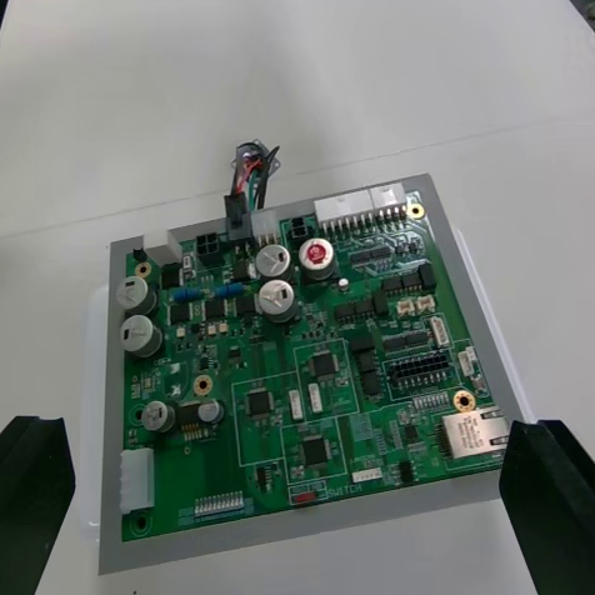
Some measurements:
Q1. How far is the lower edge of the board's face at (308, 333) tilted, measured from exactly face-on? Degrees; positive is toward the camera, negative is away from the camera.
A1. 15

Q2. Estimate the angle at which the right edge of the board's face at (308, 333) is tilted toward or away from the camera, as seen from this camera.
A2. 7° toward

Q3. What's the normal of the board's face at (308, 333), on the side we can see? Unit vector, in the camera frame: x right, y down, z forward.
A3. (-0.14, -0.32, -0.94)

